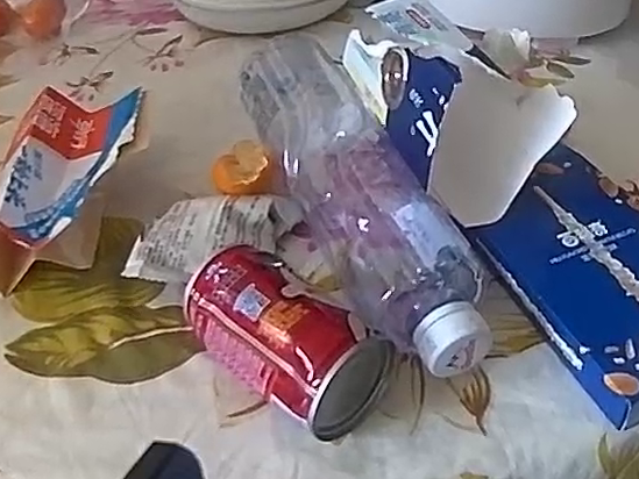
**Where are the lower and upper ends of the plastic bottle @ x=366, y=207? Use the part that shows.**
x=466, y=371 and x=270, y=42

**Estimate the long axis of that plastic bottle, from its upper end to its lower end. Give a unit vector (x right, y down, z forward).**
x=0.37, y=0.71, z=-0.60

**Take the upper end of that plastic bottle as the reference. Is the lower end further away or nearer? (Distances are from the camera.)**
nearer

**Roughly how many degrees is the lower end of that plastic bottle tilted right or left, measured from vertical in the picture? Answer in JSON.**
{"direction": "right", "degrees": 31}

